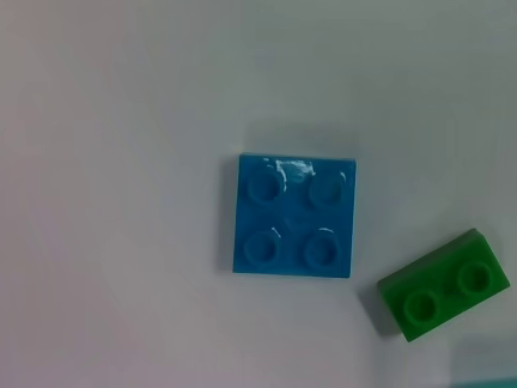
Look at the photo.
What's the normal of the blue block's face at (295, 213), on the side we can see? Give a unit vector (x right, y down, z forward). [-0.11, 0.12, -0.99]
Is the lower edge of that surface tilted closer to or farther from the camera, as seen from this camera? farther
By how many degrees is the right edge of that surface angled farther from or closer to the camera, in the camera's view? 4° closer
